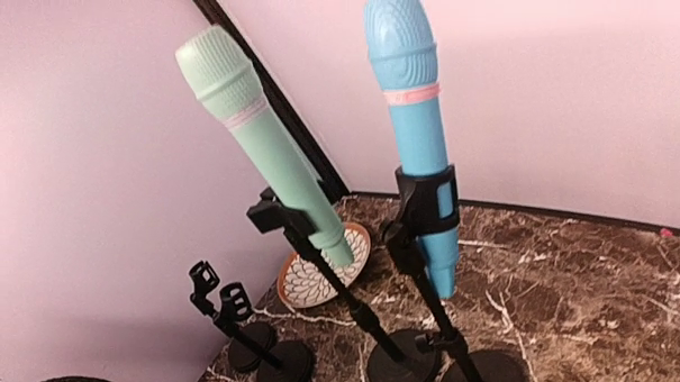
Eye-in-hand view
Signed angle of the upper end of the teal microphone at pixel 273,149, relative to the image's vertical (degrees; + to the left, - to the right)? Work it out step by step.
Ends: upper 193,37; lower 352,262
Result: 35

